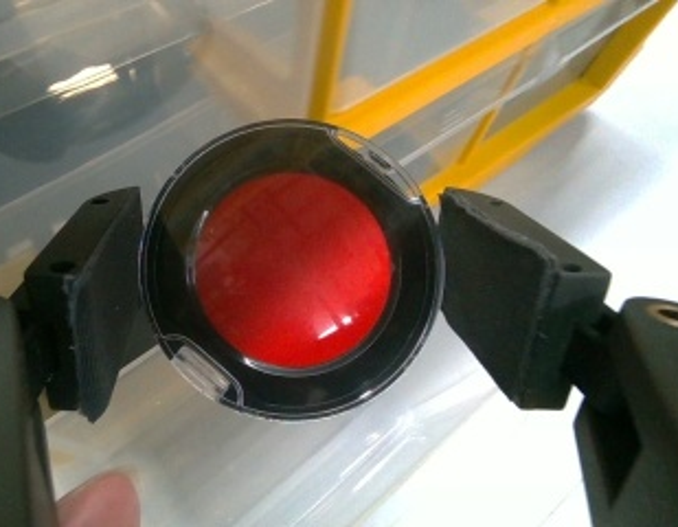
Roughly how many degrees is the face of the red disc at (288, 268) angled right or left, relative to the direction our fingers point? 3 deg right
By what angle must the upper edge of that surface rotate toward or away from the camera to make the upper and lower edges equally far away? turn it 8 deg toward the camera
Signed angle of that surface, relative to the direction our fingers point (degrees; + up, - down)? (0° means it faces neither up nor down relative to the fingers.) 26
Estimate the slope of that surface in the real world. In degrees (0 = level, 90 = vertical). 21 deg
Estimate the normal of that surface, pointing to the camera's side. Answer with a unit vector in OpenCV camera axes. x=0.20, y=-0.14, z=-0.97
